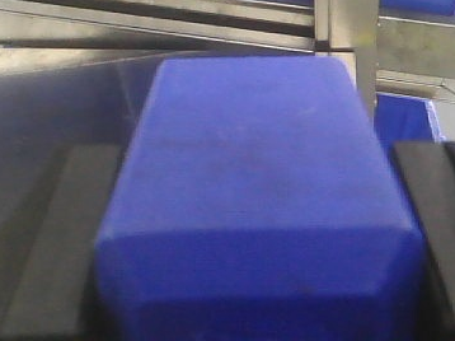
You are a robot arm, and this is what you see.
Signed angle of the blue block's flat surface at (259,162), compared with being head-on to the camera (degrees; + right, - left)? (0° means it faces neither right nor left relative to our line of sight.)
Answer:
-3
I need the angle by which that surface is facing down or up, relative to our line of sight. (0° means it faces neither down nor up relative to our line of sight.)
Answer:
56° up
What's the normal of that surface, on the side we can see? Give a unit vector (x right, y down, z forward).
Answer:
(-0.06, -0.82, -0.57)
